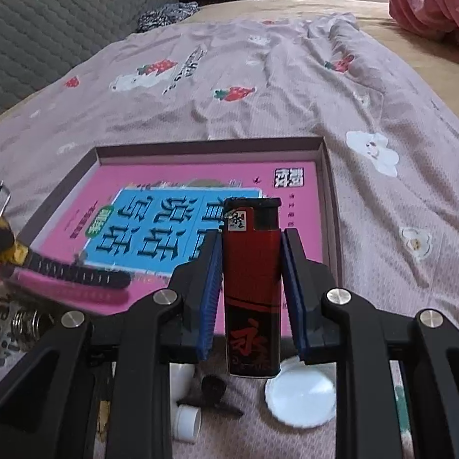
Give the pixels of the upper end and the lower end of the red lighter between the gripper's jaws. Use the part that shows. (252, 197) and (251, 377)
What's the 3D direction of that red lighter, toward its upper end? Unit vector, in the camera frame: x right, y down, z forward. (0.01, -0.99, -0.13)
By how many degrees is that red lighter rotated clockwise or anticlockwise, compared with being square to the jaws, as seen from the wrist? 0°
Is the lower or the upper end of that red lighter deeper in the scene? the lower end
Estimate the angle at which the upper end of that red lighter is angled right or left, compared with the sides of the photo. 0°
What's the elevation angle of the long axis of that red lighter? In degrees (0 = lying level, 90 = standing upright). 46°
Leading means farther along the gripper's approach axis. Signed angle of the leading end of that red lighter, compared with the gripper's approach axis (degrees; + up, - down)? 68
